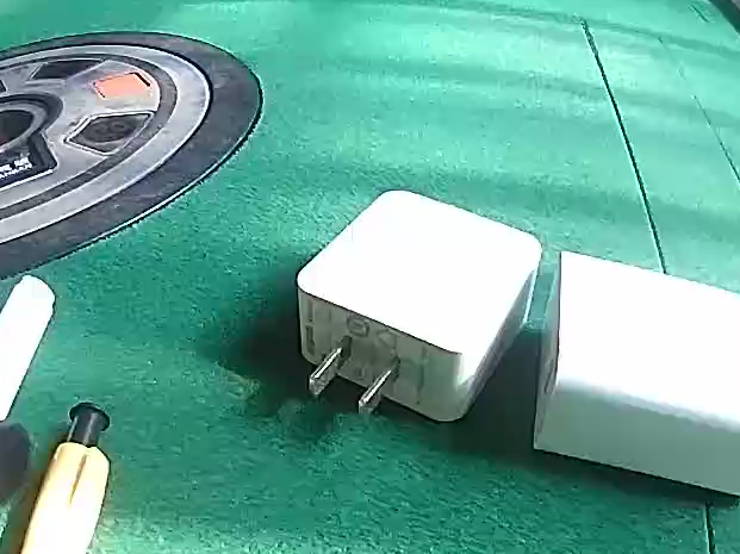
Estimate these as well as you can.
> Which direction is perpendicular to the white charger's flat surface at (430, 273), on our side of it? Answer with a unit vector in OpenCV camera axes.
x=0.01, y=-0.78, z=-0.63
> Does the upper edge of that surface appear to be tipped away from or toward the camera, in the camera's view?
Away.
